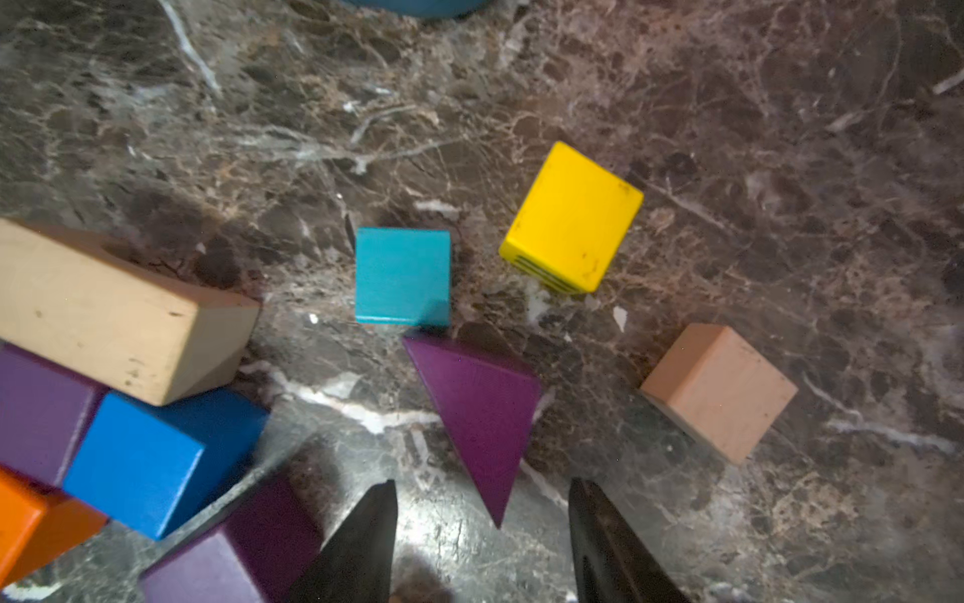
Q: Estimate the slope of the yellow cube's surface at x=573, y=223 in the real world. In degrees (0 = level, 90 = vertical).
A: 4°.
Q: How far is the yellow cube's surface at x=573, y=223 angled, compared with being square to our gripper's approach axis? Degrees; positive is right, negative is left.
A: 0
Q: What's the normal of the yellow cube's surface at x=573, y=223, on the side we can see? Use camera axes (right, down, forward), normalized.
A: [0.01, 0.05, -1.00]
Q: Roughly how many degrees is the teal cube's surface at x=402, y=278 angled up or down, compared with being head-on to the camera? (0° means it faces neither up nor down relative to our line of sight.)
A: Up by 8°.
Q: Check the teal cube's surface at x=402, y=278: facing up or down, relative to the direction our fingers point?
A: Up.
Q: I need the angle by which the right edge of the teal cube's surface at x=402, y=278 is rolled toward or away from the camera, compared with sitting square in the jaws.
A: 0°.
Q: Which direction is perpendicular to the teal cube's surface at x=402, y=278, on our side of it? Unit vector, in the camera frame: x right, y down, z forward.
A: [0.01, -0.07, -1.00]
